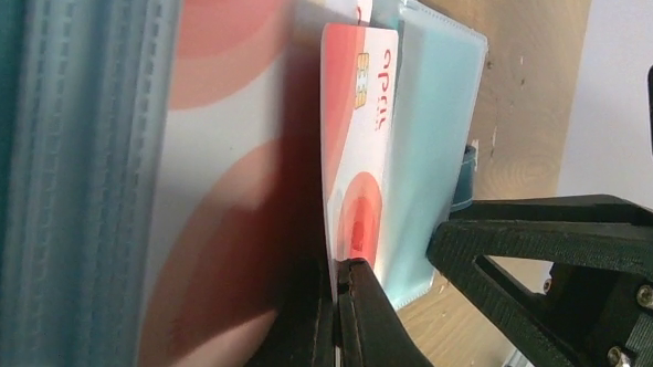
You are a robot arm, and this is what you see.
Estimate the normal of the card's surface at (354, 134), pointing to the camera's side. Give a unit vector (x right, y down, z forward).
(0.88, 0.13, -0.45)
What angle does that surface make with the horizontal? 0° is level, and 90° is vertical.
9 degrees
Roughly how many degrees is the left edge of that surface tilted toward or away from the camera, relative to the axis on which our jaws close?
toward the camera by 64 degrees
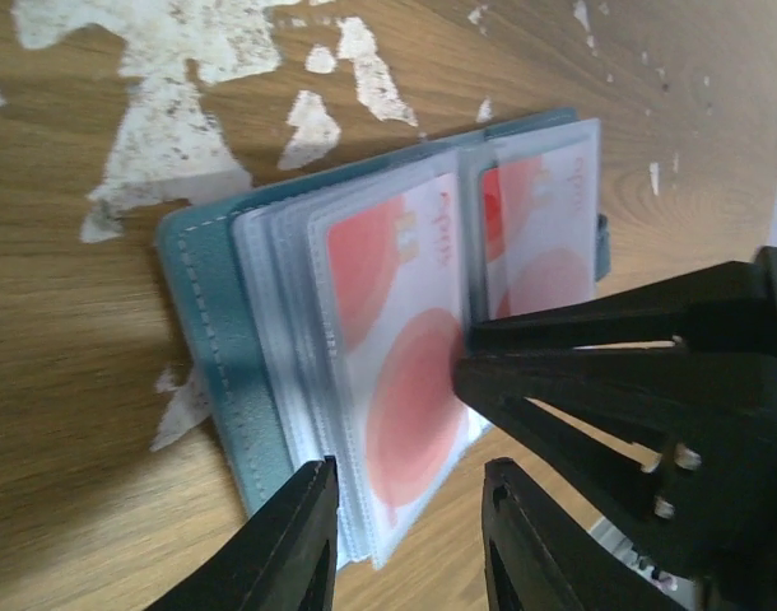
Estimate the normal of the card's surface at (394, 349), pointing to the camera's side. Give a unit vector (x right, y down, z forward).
(0.79, 0.15, -0.59)
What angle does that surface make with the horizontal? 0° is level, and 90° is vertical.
8 degrees
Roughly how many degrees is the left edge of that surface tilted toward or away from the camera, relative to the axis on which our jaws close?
toward the camera by 54 degrees
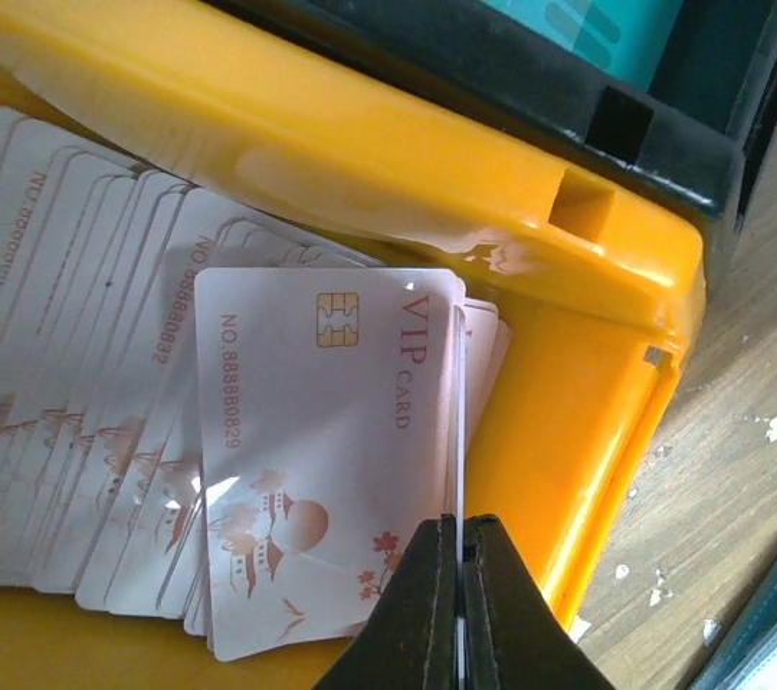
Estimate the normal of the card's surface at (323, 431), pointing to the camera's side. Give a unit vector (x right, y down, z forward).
(0.21, 0.25, -0.94)
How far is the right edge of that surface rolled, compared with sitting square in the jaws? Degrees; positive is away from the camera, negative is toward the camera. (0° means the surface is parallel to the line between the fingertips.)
19
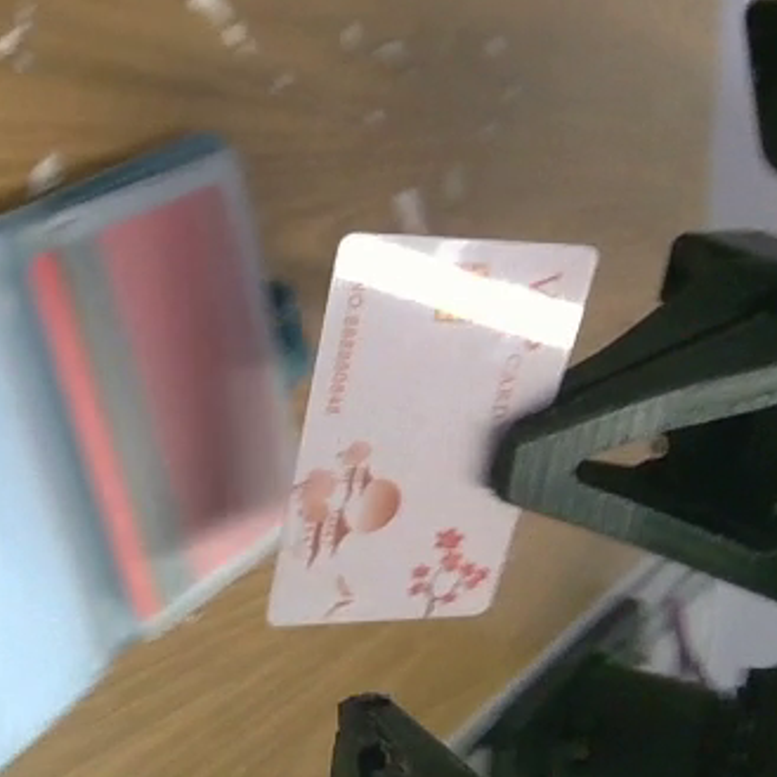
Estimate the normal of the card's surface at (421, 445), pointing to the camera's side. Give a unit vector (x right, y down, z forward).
(0.38, 0.38, -0.84)
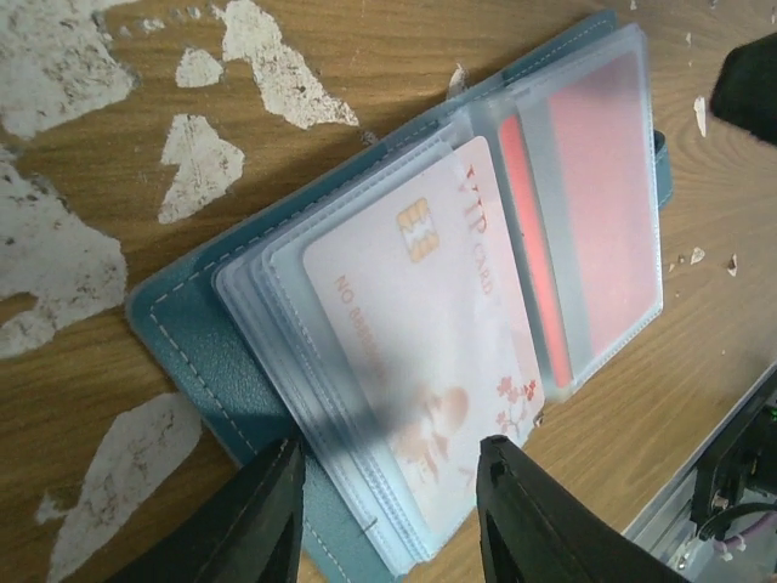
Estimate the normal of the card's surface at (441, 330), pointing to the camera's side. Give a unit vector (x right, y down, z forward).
(0.64, 0.17, -0.75)
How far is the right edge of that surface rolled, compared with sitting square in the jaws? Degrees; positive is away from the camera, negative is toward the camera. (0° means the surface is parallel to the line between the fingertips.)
40
